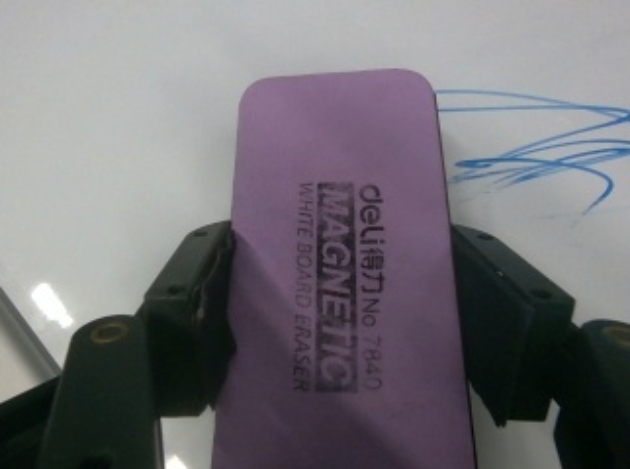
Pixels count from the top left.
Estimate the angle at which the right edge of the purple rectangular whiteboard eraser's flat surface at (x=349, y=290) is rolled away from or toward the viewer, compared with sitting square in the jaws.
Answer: 7 degrees toward the viewer
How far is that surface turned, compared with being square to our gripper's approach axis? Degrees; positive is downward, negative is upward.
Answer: -33
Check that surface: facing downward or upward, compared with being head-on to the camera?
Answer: upward
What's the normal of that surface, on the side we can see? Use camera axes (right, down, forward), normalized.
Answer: (-0.07, -0.27, -0.96)
